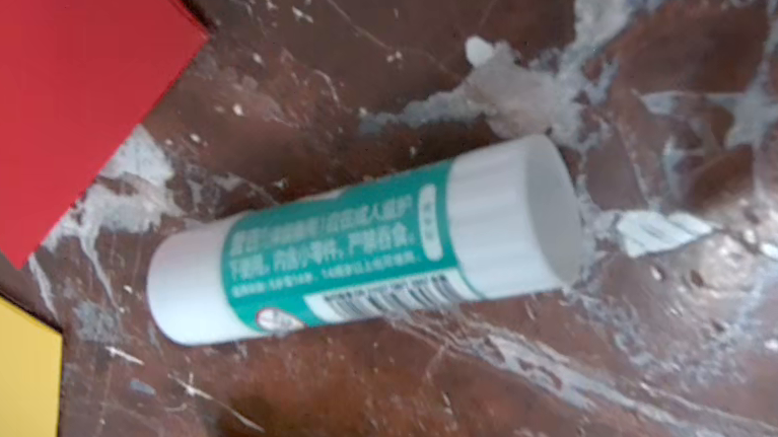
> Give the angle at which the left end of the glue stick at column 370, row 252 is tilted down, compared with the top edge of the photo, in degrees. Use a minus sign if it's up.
13
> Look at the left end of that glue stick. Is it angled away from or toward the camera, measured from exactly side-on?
away
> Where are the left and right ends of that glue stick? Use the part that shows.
column 148, row 302 and column 578, row 206
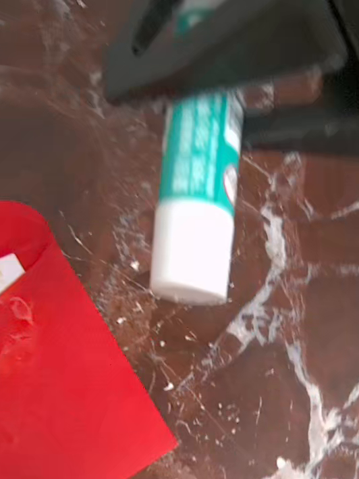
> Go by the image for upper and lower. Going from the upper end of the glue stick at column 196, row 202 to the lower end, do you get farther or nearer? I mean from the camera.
nearer
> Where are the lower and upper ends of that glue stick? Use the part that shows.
column 186, row 302 and column 209, row 85
